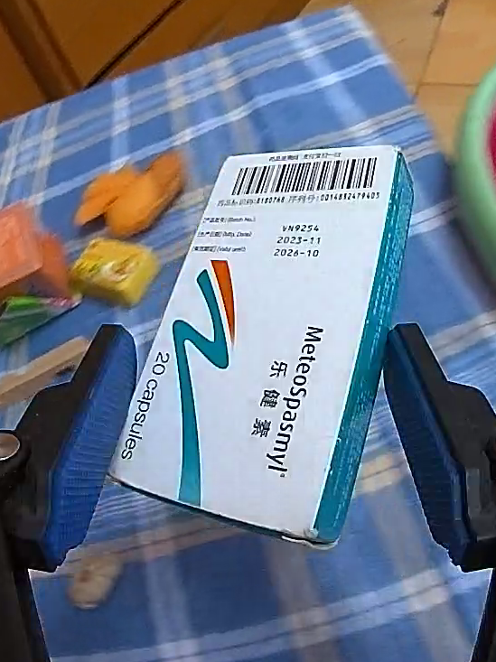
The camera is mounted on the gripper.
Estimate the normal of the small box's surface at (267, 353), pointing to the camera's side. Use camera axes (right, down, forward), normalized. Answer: [-0.40, -0.38, -0.83]
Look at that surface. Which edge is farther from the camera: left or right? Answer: left
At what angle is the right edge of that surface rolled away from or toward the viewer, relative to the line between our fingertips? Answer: toward by 23°
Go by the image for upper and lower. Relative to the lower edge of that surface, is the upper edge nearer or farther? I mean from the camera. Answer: farther
